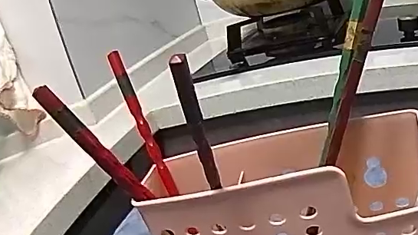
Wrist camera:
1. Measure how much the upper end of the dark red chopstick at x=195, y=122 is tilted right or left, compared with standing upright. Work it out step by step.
Ends: upper x=175, y=54; lower x=216, y=190
Axis, lower to upper (right, down, forward): (-0.21, -0.72, -0.66)
Up: (-0.33, -0.89, -0.31)
Result: Right by 2°
